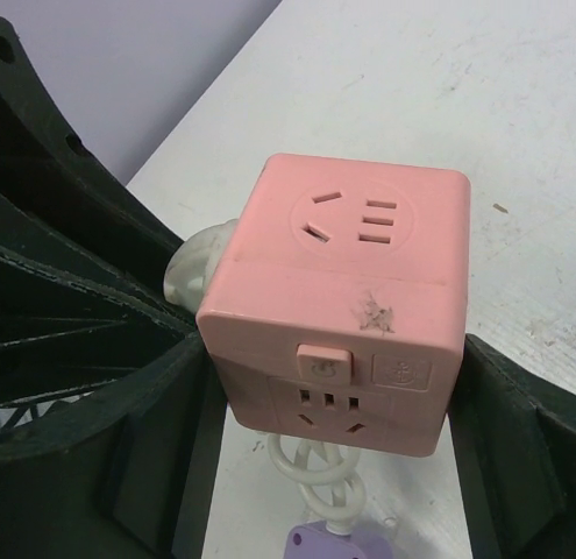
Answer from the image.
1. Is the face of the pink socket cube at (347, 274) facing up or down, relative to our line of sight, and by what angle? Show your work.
Normal (right, down, forward): x=-0.10, y=-0.64, z=-0.76
Result: 40° up
